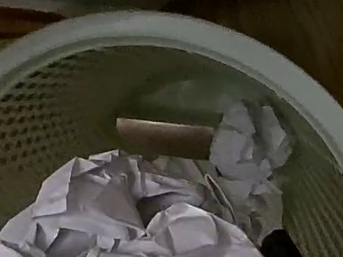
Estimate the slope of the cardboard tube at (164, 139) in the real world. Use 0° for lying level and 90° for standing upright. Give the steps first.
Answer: Ends: right (212, 145); left (115, 133)
Axis, left to right (right, down, forward): (0.98, 0.12, -0.17)
Up: (-0.19, 0.18, -0.96)
Result: 0°
